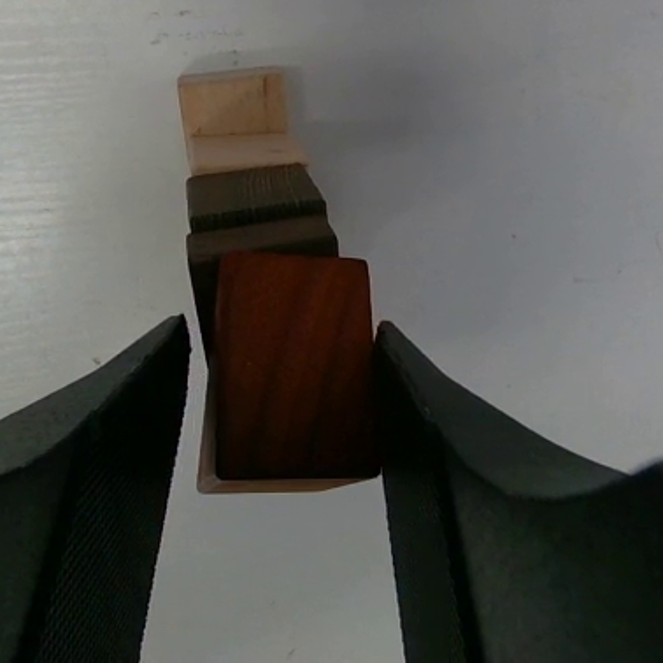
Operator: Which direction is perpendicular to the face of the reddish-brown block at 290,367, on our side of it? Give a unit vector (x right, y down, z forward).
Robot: (0.23, -0.23, -0.95)
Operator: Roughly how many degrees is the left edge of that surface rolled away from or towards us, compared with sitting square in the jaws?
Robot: 11 degrees towards
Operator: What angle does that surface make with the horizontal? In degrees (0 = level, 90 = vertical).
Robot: 44 degrees
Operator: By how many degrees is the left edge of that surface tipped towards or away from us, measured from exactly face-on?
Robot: 10 degrees towards
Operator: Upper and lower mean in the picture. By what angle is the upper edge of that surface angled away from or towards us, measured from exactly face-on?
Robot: 11 degrees away
